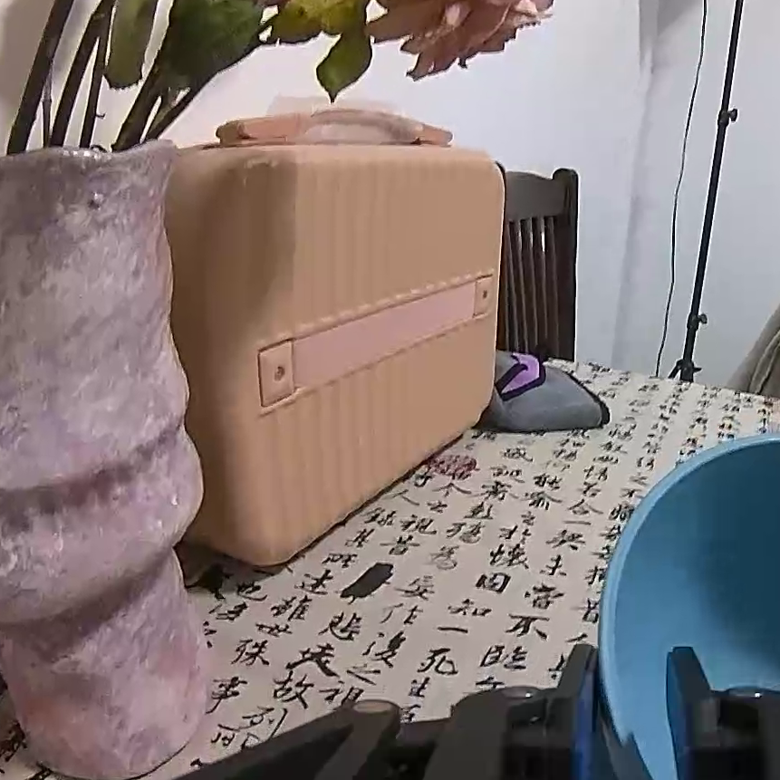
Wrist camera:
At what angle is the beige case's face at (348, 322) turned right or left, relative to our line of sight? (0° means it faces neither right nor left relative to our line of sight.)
52 degrees right.
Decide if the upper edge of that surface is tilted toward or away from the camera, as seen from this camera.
Toward.
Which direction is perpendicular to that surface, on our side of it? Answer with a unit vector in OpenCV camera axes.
x=0.82, y=0.17, z=-0.54
